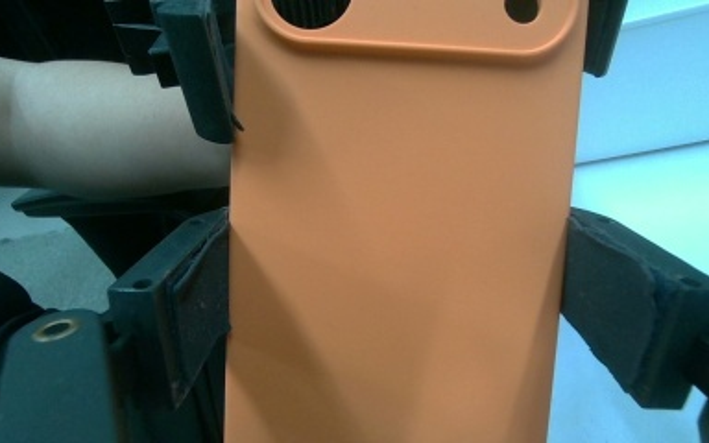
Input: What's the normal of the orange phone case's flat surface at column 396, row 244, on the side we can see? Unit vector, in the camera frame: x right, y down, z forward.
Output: (-0.03, 0.16, -0.99)
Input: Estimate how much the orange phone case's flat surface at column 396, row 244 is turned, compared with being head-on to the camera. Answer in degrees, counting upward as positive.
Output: -12
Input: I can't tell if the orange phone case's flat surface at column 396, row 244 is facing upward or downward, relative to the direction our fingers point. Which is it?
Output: Upward.
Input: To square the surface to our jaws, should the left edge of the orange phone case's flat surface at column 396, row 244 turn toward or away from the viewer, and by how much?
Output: Turn it toward the viewer by 1°.
